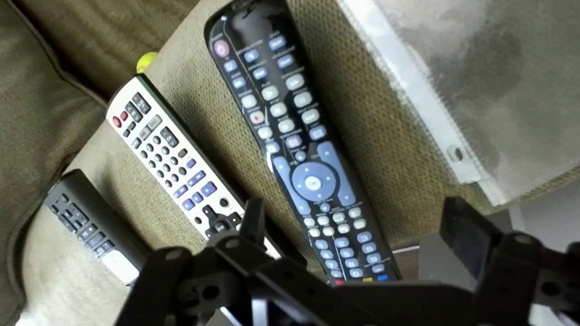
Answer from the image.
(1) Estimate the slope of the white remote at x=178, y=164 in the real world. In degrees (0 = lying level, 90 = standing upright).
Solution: 1°.
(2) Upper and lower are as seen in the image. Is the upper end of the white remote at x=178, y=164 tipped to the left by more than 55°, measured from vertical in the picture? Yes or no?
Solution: No.
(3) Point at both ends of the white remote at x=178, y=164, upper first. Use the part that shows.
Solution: x=119, y=85 and x=231, y=234
